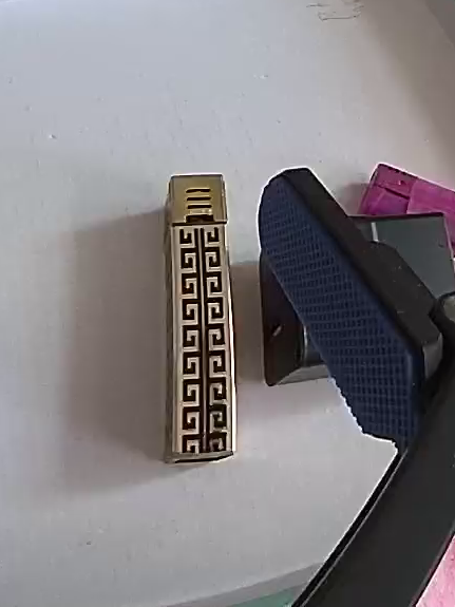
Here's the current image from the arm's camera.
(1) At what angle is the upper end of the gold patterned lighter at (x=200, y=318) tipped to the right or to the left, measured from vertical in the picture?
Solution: left by 2°
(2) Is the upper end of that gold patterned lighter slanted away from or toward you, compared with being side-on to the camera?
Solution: away
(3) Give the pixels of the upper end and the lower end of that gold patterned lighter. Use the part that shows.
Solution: (x=192, y=173) and (x=200, y=460)
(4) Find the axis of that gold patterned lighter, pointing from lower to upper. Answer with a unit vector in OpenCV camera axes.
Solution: (-0.09, -0.95, 0.29)
